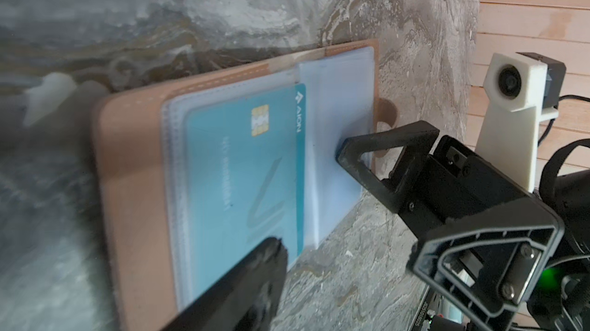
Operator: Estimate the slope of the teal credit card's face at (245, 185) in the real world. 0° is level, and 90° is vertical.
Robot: 3°
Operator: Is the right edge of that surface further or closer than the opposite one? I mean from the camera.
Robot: further
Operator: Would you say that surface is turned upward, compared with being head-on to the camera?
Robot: nope
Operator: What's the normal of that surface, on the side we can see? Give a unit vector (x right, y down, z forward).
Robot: x=0.74, y=0.24, z=-0.63
